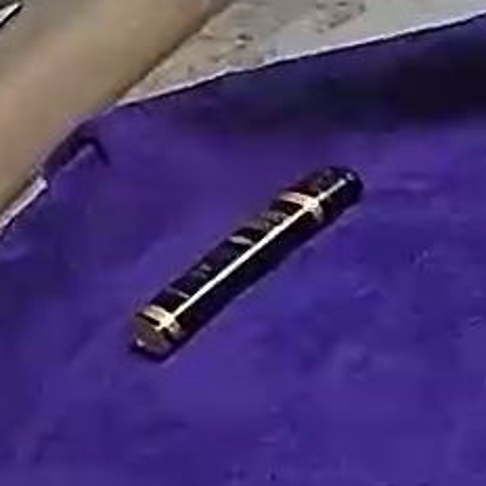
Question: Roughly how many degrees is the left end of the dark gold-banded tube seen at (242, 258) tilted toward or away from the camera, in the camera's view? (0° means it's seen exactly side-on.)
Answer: 18 deg toward the camera.

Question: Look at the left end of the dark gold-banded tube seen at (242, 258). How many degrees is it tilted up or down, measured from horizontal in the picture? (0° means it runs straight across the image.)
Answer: 39 deg down.

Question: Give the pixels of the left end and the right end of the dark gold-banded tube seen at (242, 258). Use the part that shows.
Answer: (136, 348) and (353, 172)

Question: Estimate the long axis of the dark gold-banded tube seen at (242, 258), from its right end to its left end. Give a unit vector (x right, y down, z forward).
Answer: [-0.75, 0.58, -0.31]

